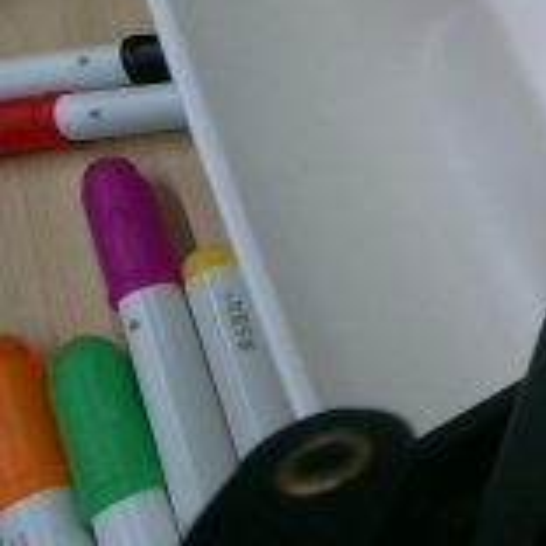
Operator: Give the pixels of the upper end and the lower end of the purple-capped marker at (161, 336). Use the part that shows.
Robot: (108, 157) and (215, 517)
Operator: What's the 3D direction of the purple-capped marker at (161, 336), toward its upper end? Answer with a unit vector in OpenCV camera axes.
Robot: x=-0.30, y=-0.86, z=0.41
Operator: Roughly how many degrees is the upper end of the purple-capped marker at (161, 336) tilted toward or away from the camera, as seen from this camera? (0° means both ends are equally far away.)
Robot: away by 23 deg
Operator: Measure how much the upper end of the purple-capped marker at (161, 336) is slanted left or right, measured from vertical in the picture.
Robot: left by 17 deg
